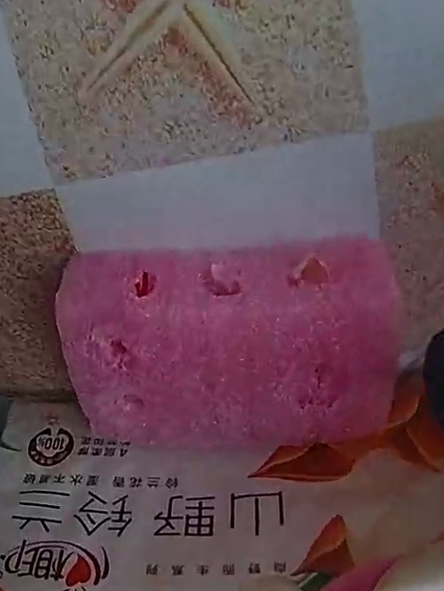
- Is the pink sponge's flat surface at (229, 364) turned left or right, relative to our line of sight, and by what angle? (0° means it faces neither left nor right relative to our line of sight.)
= left by 1 degree
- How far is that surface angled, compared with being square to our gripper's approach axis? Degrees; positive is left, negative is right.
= 4
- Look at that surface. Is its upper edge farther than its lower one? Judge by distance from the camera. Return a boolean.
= false
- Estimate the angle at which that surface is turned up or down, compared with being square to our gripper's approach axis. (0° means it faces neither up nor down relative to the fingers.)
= down by 8 degrees
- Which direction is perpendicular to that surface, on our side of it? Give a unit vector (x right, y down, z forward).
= x=-0.02, y=0.58, z=-0.82
